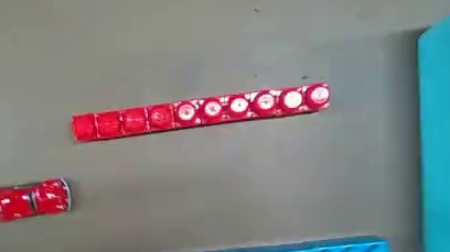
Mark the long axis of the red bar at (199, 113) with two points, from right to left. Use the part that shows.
(329, 95) and (72, 130)
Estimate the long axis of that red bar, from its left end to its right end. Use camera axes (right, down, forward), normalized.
x=0.99, y=-0.12, z=0.07
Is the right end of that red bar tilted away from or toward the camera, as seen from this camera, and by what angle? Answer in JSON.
{"direction": "away", "degrees": 1}
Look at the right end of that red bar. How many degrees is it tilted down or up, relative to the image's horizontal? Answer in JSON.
{"direction": "up", "degrees": 8}
